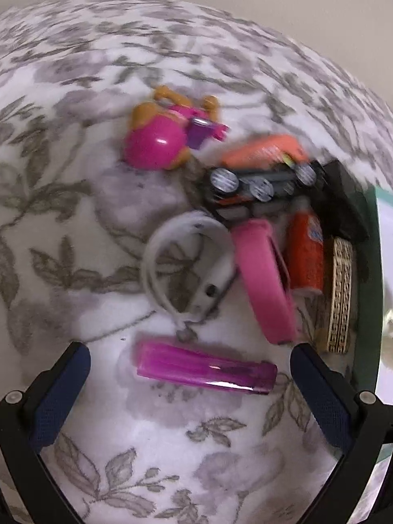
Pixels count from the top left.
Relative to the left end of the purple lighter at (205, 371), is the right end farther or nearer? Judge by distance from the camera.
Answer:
Farther
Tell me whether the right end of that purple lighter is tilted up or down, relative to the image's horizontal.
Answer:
Down
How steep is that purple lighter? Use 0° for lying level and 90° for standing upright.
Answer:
1 deg
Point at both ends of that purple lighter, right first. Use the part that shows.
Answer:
(275, 384) and (135, 353)
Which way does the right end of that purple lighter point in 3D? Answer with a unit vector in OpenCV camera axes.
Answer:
(0.94, 0.31, 0.15)
